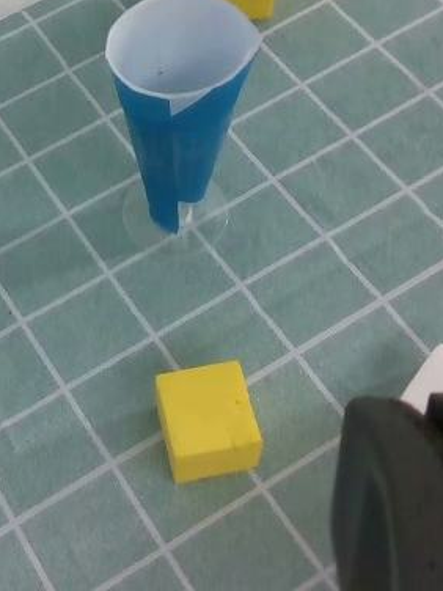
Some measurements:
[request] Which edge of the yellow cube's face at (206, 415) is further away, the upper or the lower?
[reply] The upper edge.
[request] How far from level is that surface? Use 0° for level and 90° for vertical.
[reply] 1°.
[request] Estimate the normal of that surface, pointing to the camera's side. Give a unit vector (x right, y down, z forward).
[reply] [0.04, -0.47, -0.88]
